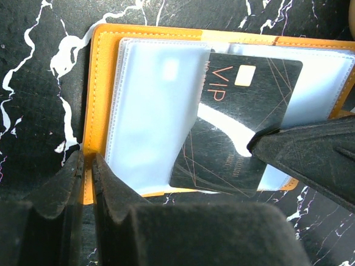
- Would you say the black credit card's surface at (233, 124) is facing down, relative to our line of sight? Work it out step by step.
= Normal (right, down, forward): (0.32, 0.41, -0.85)
Result: Yes
